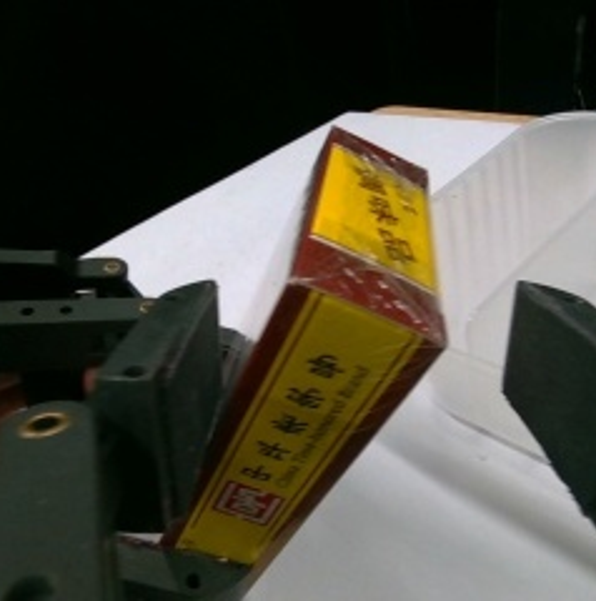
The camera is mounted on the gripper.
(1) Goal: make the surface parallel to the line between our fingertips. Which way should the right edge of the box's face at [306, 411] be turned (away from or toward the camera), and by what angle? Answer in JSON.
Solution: {"turn": "away", "degrees": 6}
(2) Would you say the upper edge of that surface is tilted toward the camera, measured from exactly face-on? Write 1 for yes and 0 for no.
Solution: 1
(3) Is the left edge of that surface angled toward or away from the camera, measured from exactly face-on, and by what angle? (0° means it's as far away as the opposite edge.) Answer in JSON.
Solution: {"direction": "away", "degrees": 10}
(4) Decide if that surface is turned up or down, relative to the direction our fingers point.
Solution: Down.
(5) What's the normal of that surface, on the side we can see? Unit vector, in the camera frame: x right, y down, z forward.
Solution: x=-0.14, y=0.57, z=-0.81
